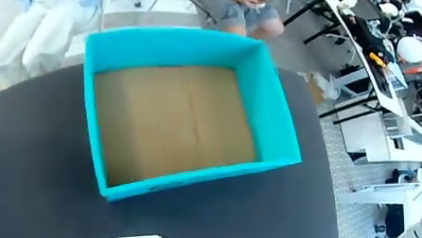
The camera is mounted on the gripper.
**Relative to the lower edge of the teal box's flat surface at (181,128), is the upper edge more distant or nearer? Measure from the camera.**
more distant

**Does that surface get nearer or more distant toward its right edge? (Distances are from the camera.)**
more distant

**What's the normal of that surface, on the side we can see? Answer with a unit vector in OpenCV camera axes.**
(0.41, -0.37, -0.83)

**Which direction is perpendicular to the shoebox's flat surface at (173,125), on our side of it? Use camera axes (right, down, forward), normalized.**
(0.41, -0.37, -0.83)

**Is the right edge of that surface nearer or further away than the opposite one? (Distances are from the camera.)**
further away

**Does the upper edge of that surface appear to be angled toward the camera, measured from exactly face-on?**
no

